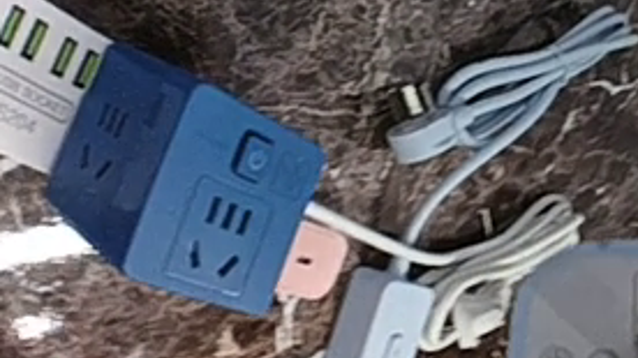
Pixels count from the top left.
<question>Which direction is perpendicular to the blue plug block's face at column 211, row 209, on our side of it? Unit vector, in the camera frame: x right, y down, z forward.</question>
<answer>x=0.64, y=0.27, z=-0.71</answer>
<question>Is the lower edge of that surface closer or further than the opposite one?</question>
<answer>further</answer>
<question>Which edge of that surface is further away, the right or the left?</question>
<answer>right</answer>
